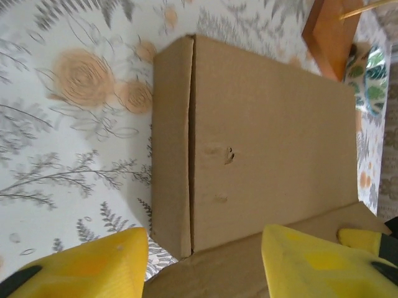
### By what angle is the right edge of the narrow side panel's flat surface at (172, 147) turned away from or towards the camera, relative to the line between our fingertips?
53° towards

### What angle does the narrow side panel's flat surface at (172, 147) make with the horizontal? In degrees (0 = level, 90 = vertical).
87°

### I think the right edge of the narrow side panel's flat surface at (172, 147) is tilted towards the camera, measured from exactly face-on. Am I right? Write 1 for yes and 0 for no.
1

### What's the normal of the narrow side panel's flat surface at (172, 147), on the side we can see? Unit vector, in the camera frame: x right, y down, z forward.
[-0.81, 0.00, -0.59]

